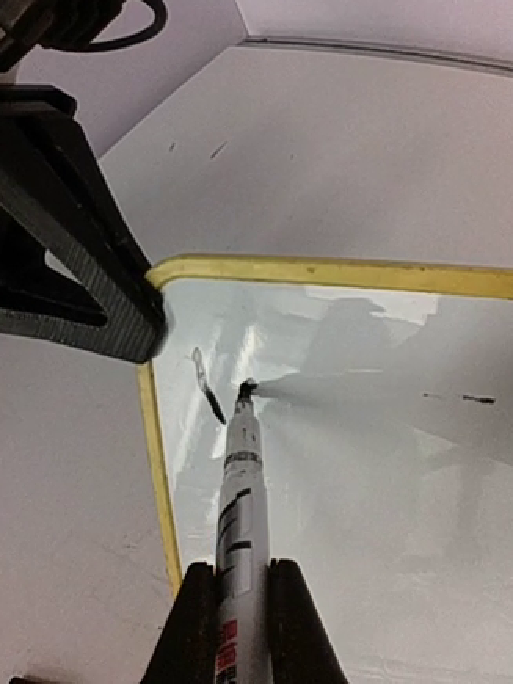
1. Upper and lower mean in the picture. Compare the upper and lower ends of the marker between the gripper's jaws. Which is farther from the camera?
upper
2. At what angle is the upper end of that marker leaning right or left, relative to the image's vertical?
1° right
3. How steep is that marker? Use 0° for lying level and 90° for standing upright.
25°
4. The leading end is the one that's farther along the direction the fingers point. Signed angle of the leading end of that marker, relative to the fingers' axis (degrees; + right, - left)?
0
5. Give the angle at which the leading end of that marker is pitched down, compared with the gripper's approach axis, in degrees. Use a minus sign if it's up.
1
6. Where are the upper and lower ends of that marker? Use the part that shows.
(x=245, y=380) and (x=241, y=683)
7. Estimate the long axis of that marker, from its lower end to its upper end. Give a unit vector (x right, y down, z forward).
(-0.01, -0.48, 0.88)
